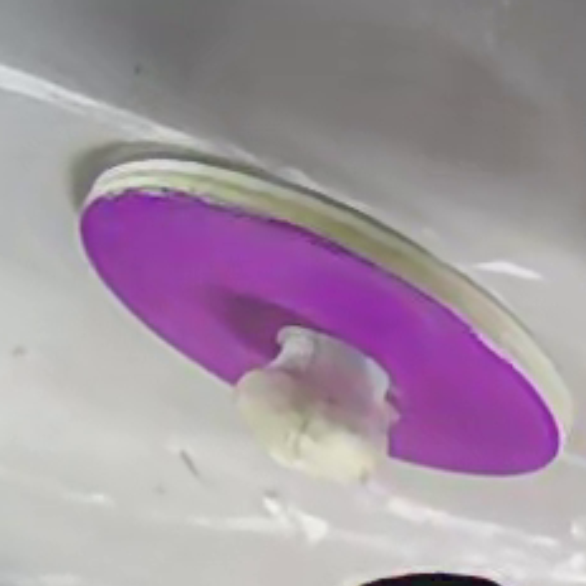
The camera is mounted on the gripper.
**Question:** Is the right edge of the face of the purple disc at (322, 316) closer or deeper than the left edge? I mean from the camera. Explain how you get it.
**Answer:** Normal (right, down, forward): x=-0.44, y=0.80, z=-0.41
Result: closer

